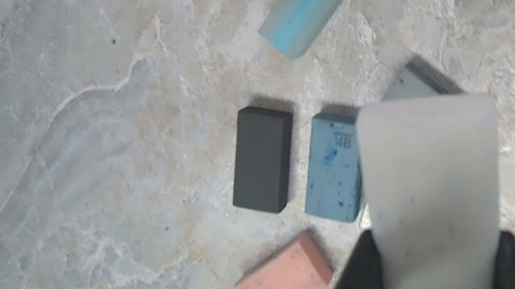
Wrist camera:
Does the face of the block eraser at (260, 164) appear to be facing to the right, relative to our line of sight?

no

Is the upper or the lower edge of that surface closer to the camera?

the upper edge

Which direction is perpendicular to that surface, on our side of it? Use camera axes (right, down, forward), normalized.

(-0.47, 0.31, -0.83)

